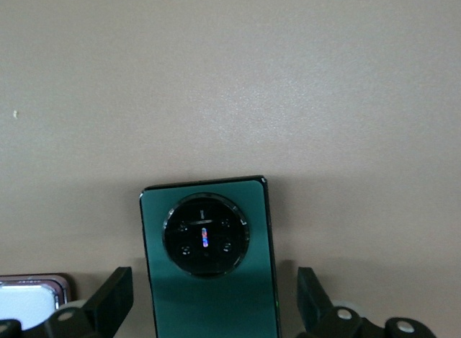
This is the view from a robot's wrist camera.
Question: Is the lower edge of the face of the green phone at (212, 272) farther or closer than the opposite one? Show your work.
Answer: Normal (right, down, forward): [-0.04, 0.10, -0.99]
Result: farther

